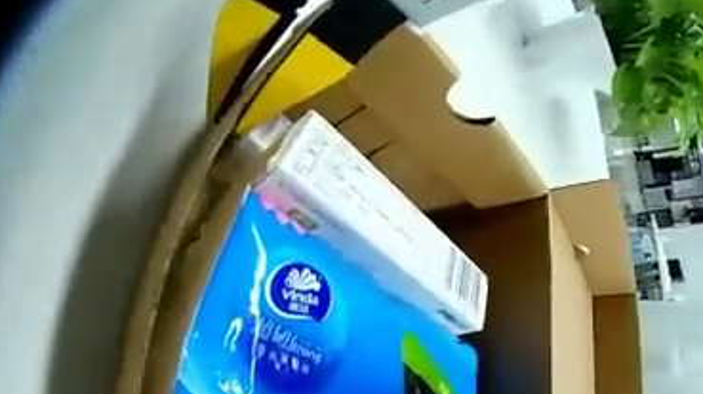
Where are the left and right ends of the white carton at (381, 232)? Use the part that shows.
(276, 147) and (487, 321)
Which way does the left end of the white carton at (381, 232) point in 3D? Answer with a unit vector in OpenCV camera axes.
x=-0.71, y=-0.60, z=-0.37
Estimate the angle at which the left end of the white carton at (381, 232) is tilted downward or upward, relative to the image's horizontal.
40° upward.
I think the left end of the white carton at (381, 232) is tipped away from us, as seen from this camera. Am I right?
No.
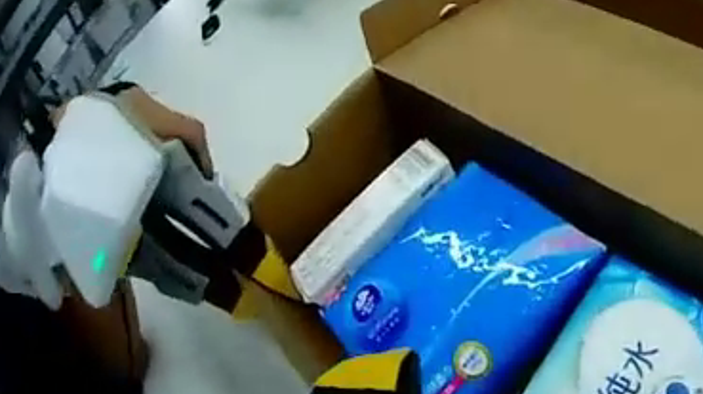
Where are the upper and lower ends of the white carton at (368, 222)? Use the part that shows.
(440, 151) and (301, 295)
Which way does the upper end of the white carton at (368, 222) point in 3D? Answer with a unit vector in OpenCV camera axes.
x=0.72, y=-0.69, z=0.00
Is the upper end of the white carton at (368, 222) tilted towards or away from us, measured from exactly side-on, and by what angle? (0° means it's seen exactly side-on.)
1° towards us.
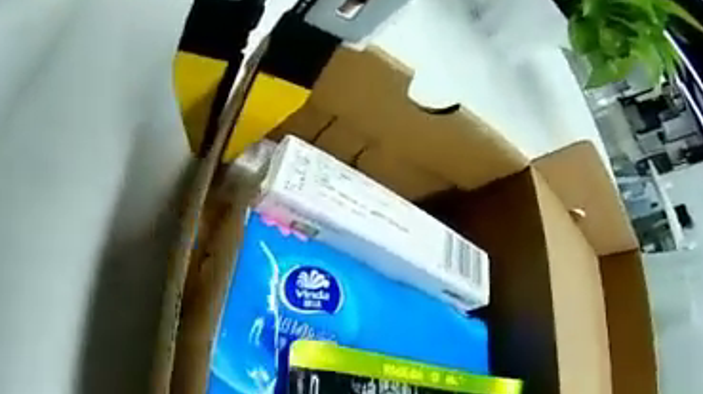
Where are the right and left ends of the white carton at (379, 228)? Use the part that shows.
(493, 293) and (263, 170)
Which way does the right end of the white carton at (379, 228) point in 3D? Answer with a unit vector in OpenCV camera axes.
x=0.81, y=0.45, z=0.38
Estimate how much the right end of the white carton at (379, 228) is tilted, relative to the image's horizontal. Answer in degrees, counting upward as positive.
-28
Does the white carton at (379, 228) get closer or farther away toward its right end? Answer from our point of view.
Farther away.
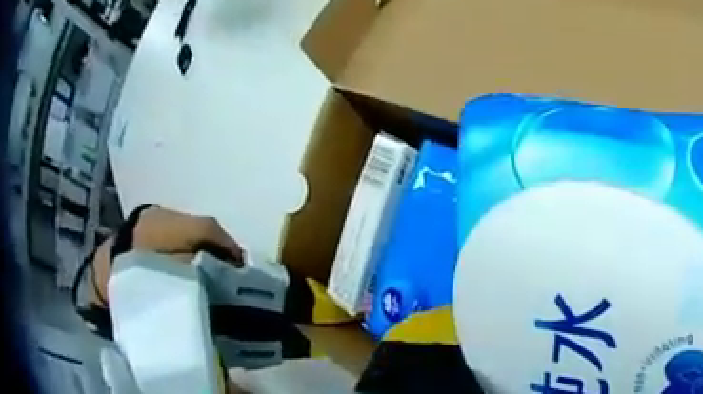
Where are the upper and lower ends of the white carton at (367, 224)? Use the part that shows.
(399, 140) and (341, 309)
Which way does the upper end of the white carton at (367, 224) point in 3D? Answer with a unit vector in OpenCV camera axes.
x=0.38, y=-0.92, z=-0.12
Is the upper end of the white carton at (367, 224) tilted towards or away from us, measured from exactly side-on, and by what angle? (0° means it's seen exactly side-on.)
10° towards us.
